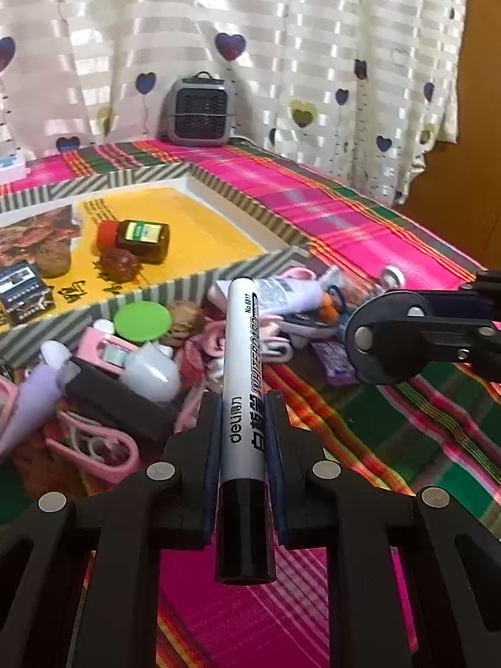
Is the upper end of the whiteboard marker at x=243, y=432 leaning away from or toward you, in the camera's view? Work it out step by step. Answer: Ends: upper x=242, y=278; lower x=245, y=584
Axis, lower to upper (right, down, forward): [-0.02, -0.69, 0.72]
Result: away from me
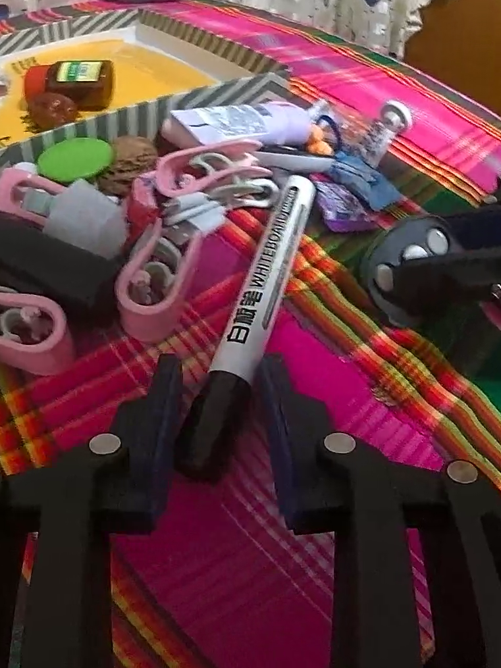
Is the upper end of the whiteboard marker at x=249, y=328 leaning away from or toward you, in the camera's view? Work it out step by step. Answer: Ends: upper x=303, y=177; lower x=191, y=478
Axis, lower to upper (right, down, forward): [0.29, -0.78, 0.55]
Result: away from me
